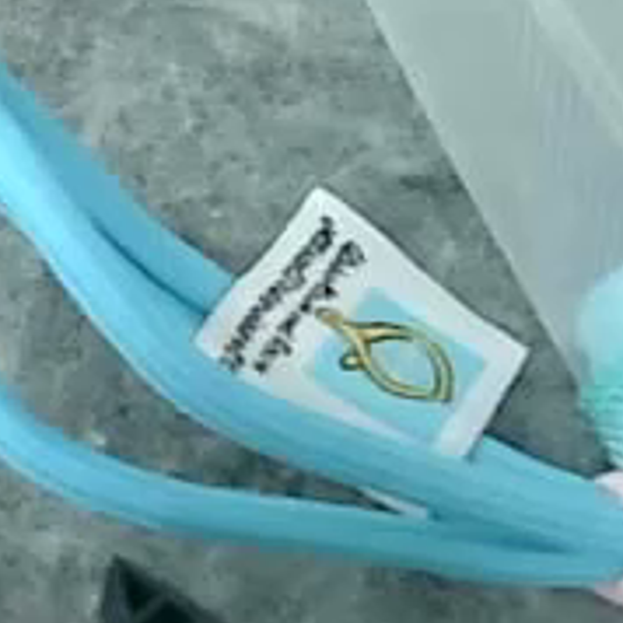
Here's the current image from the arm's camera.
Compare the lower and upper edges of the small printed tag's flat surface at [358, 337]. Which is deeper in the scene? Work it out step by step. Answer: Normal (right, down, forward): [0.27, -0.58, -0.77]
Result: the upper edge
